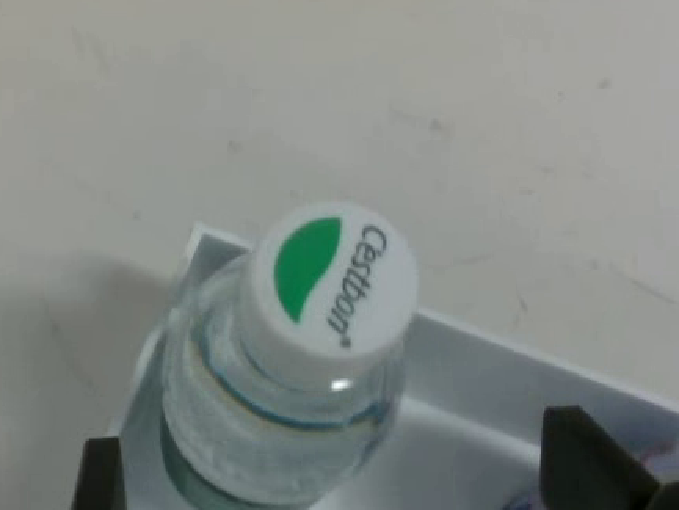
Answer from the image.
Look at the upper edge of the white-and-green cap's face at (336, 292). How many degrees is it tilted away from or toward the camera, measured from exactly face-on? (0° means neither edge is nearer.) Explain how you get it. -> Normal (right, down, forward): [0.22, -0.36, -0.91]
Result: Away from the camera by 19°.
